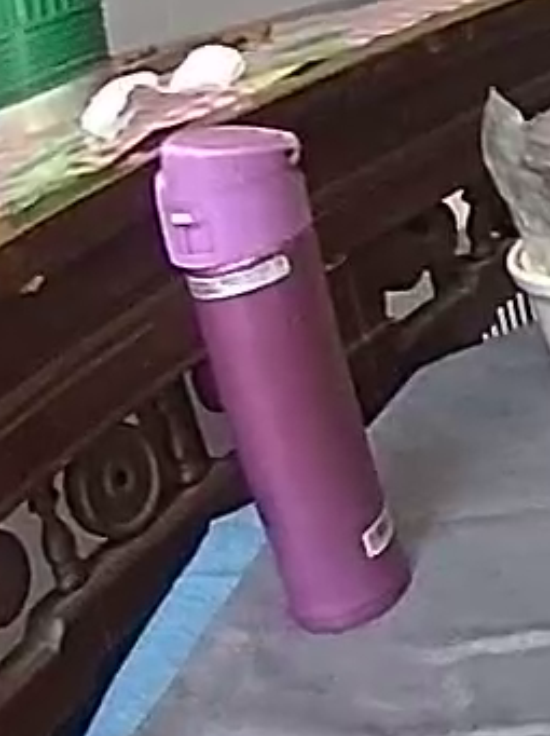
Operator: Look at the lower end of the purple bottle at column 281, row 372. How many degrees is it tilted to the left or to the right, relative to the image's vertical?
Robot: Right by 14°
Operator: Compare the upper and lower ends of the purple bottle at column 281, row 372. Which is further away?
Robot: Lower
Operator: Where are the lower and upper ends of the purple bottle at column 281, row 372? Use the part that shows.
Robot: column 356, row 624 and column 231, row 114
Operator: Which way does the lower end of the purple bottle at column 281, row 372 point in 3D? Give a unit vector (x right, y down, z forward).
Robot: [0.27, 0.92, 0.27]
